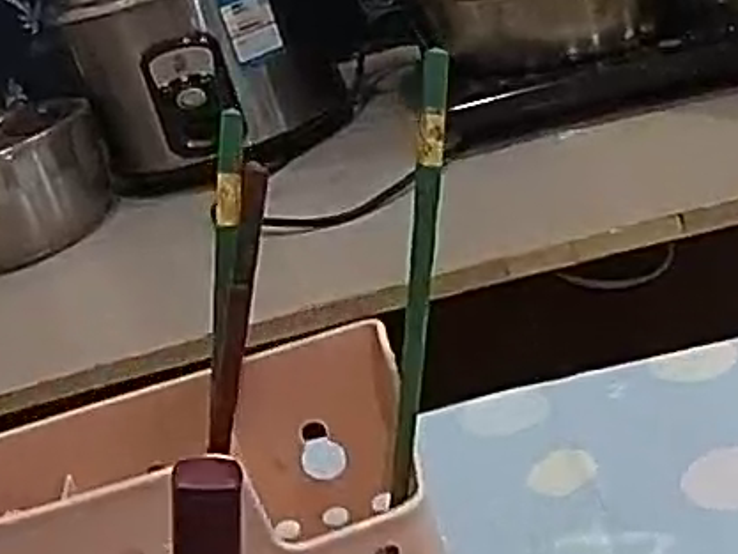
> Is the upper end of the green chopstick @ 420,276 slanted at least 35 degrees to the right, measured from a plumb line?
nope
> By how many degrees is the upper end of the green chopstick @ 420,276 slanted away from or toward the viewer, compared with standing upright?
17 degrees away
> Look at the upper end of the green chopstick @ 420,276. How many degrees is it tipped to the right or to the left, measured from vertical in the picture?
5 degrees right
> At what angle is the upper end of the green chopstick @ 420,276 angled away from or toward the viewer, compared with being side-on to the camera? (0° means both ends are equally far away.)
5 degrees toward
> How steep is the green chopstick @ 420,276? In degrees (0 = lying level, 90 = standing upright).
62 degrees
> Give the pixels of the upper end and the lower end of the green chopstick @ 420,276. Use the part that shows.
437,48 and 398,505
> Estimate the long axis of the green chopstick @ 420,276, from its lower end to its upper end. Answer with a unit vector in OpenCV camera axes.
(0.08, -0.99, -0.09)
